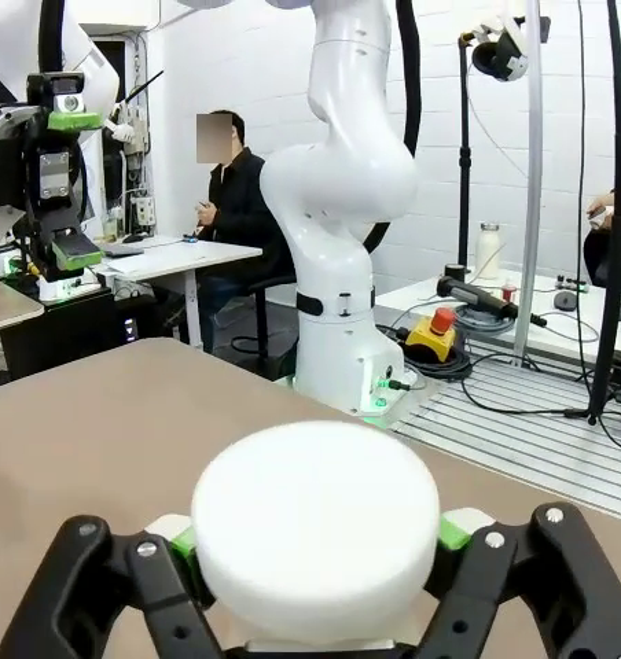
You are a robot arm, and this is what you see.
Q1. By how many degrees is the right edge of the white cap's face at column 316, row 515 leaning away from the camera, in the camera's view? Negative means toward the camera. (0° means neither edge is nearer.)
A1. -7

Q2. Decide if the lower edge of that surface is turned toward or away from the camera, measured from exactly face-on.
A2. Toward

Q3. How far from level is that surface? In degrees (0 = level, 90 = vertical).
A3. 8°

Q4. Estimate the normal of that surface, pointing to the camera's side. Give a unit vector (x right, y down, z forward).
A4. x=-0.09, y=-0.90, z=-0.44

